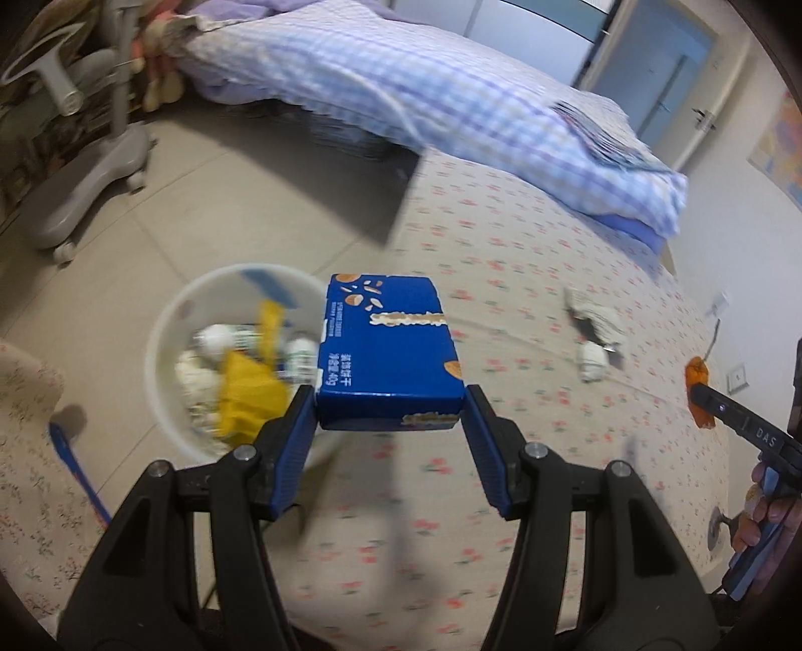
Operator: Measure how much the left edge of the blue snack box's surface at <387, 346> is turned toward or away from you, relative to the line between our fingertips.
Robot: toward by 2°
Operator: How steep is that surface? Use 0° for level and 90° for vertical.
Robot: 21°
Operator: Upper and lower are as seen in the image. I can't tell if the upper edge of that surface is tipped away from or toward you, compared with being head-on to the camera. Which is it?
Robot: away
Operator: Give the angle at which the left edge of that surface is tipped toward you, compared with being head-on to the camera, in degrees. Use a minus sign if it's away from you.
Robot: 4
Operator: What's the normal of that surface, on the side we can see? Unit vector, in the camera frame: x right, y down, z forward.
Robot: (0.08, -0.74, -0.67)
